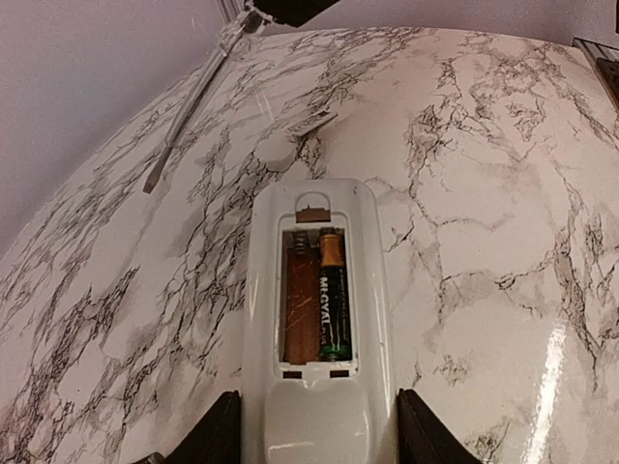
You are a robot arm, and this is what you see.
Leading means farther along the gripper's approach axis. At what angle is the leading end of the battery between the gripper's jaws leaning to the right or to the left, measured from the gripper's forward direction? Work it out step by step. Ends: upper column 331, row 228; lower column 335, row 360
Axis, lower to upper (right, down, forward): [0.00, -0.85, 0.52]
Fingers: [0.02, -0.39, 0.92]
Result: 0 deg
